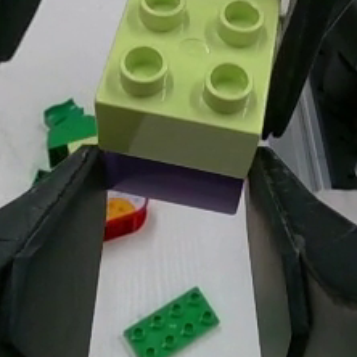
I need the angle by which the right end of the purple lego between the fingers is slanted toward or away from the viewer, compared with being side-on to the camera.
away from the viewer by 4°
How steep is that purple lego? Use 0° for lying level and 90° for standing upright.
3°
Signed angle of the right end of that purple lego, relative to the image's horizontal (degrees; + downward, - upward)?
12
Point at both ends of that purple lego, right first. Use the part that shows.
(240,196) and (100,166)
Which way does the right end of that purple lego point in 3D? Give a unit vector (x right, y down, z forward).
x=0.97, y=0.21, z=0.08
